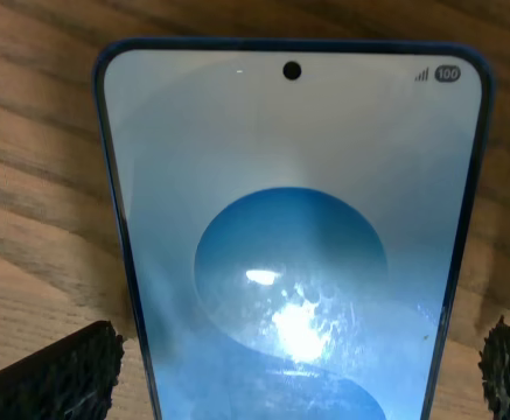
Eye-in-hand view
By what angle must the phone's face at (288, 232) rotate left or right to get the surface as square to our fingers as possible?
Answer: 0°
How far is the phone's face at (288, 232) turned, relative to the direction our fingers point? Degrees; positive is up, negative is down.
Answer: 4
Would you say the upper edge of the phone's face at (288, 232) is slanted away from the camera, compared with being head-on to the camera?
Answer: no
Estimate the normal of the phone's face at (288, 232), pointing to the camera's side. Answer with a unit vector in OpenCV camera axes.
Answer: [-0.12, 0.37, -0.92]
